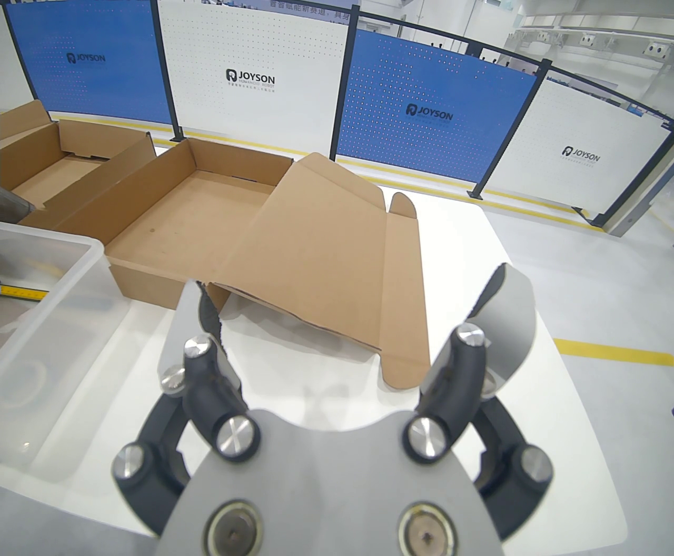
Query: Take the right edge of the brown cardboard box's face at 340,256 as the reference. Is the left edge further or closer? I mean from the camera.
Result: Closer
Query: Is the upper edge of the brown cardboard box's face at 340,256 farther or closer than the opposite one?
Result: Farther
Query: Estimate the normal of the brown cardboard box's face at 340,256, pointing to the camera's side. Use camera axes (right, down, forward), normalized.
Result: [0.43, -0.56, -0.71]
